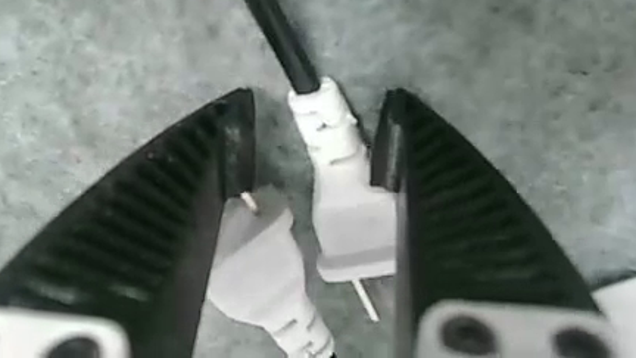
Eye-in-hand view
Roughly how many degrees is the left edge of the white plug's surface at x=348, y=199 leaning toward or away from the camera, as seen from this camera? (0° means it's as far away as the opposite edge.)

away from the camera by 2 degrees

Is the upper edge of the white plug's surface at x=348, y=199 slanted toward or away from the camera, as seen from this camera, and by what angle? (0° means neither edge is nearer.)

toward the camera by 38 degrees

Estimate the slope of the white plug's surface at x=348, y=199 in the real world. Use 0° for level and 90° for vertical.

5 degrees

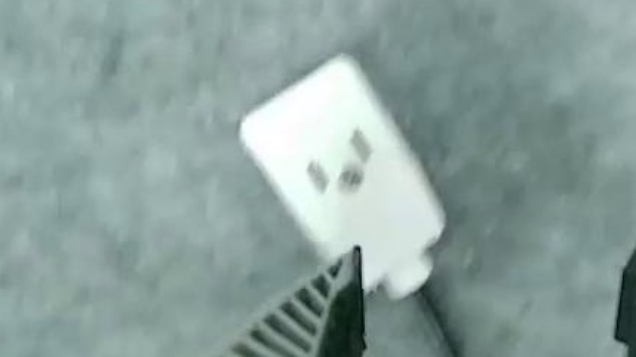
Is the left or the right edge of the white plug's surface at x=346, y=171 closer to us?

the left edge

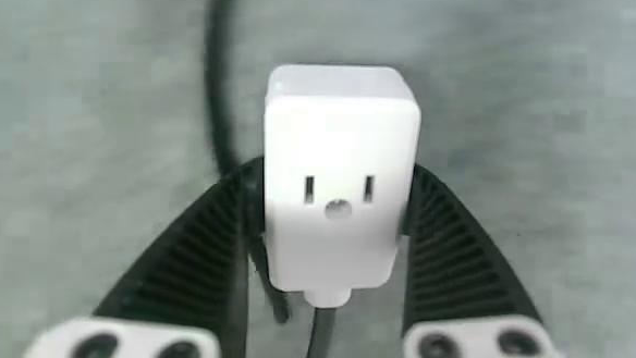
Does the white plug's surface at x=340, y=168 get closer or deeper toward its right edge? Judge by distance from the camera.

deeper

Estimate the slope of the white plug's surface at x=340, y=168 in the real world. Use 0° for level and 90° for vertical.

11 degrees

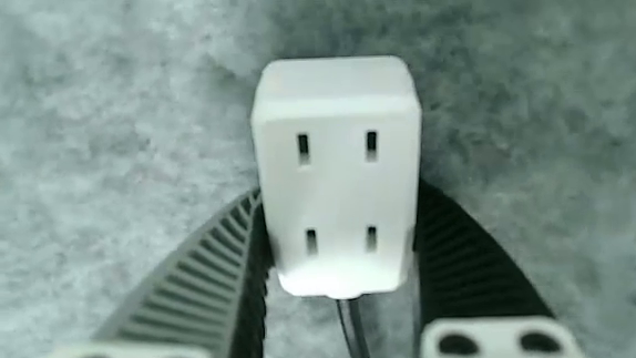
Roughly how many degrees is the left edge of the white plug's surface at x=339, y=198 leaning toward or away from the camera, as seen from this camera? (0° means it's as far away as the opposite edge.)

away from the camera by 1 degree

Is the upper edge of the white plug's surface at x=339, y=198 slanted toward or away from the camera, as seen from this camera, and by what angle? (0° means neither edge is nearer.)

toward the camera by 41 degrees

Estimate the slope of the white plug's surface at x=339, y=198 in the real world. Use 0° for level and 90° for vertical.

7 degrees

